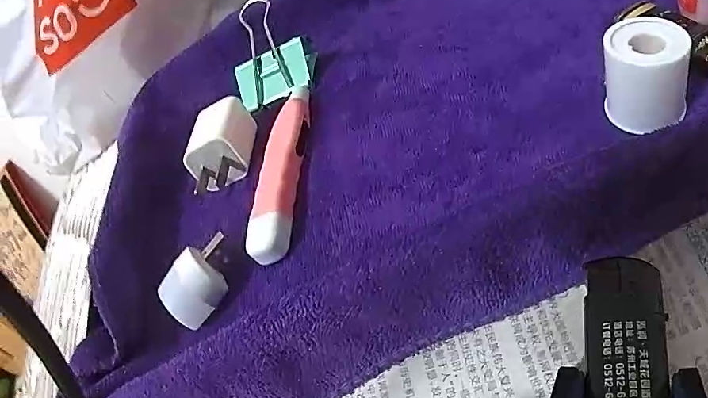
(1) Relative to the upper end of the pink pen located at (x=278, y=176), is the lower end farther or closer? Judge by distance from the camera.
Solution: closer
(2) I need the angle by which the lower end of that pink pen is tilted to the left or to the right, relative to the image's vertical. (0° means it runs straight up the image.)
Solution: left by 10°
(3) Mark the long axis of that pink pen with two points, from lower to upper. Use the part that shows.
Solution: (x=267, y=265) and (x=297, y=87)
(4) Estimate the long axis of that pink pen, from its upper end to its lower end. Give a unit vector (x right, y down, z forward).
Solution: x=-0.02, y=0.79, z=-0.62
